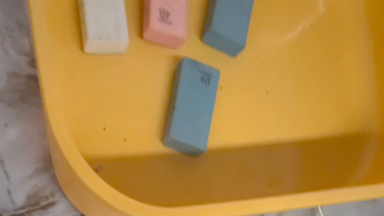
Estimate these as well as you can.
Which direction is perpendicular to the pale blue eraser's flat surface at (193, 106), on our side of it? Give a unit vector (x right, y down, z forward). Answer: (0.46, -0.40, -0.79)
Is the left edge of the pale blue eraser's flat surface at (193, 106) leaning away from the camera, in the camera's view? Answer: no
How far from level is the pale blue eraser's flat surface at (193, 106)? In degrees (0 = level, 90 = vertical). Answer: 1 degree
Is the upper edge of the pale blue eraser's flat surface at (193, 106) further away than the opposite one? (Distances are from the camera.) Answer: yes
